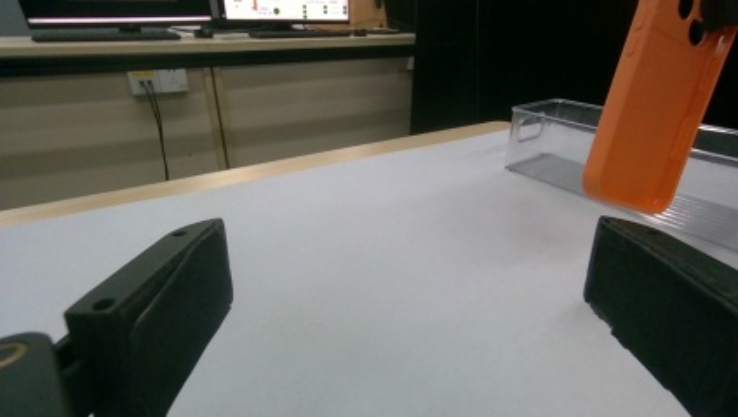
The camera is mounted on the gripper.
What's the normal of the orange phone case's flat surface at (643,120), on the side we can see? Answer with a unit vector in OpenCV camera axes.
(0.26, 0.19, -0.94)
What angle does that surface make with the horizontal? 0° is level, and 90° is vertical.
74°.
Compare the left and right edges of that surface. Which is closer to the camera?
Left.
